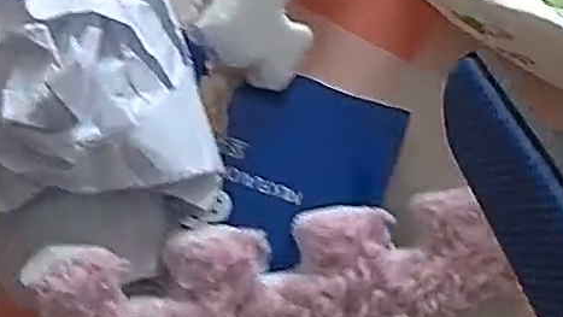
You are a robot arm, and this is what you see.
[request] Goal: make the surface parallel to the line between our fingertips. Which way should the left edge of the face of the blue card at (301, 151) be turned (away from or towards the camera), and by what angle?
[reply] Turn it towards the camera by 1 degree.
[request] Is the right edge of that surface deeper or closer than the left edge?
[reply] Deeper.
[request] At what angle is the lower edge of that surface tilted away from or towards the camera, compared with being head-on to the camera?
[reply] Towards by 13 degrees.
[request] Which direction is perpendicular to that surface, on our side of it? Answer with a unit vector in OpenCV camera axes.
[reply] x=0.12, y=-0.22, z=-0.97
